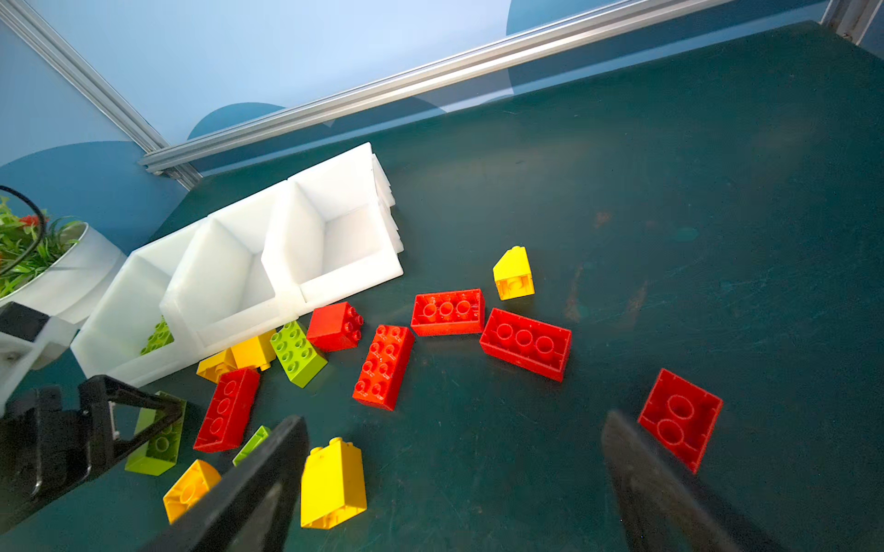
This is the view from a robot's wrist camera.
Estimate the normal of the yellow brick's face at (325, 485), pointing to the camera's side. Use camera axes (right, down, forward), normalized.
(-0.32, -0.57, -0.76)
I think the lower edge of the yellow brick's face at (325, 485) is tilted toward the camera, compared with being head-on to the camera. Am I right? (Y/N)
Y
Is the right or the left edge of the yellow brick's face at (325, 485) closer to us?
the right edge
